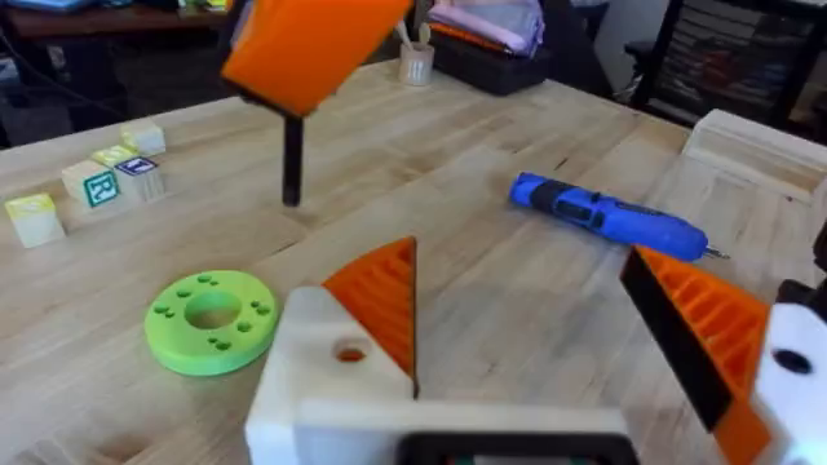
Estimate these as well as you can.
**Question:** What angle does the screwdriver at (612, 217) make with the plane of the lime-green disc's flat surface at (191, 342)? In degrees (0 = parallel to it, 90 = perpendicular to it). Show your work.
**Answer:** Ends: left (512, 183); right (728, 257)
Axis, right to left (right, down, forward): (-0.87, -0.36, 0.33)
Other normal: (0.13, -0.79, -0.59)
Result: 2°

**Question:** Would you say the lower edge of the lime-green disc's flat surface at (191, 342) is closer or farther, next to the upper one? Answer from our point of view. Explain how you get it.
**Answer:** Normal (right, down, forward): (0.13, -0.79, -0.59)
Result: closer

